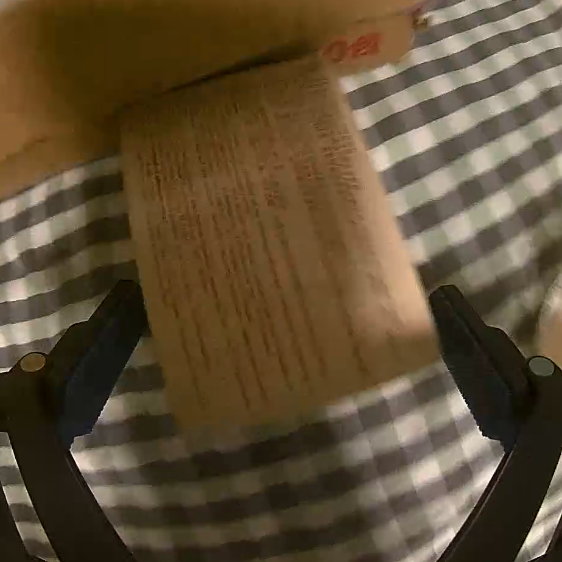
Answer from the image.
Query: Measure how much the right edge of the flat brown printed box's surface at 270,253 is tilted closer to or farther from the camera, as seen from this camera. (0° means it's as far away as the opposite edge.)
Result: 4° closer
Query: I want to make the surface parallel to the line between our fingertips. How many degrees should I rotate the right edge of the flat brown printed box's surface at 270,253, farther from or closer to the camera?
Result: turn it 1° farther from the camera
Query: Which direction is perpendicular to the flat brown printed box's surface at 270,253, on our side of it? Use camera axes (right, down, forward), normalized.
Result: (-0.04, -0.07, -1.00)
